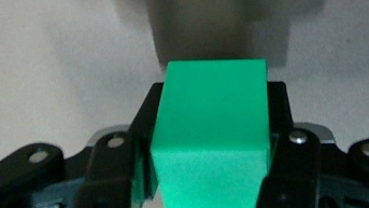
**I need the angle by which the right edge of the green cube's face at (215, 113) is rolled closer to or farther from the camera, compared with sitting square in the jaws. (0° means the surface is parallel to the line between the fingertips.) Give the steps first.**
Normal (right, down, forward): (-0.10, -0.67, -0.73)
Line between the fingertips: (0.99, 0.01, -0.13)
Result: 0 degrees

